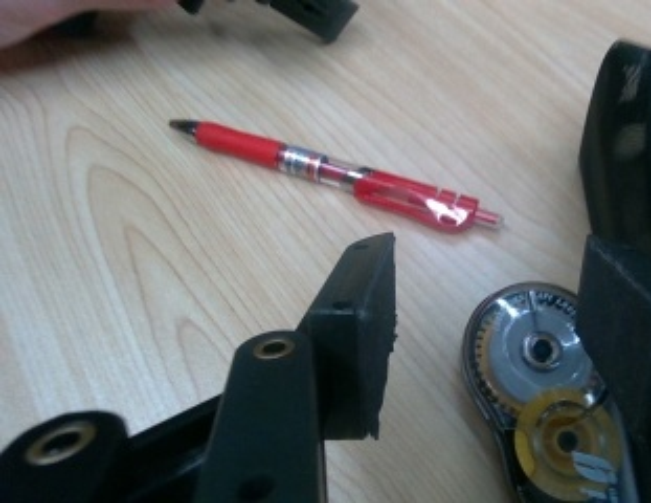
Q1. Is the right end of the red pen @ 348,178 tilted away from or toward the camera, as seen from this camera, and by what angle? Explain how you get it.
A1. Ends: right 498,226; left 170,122
Axis, left to right (right, down, forward): [0.88, 0.31, -0.36]
Result: Toward by 24°.

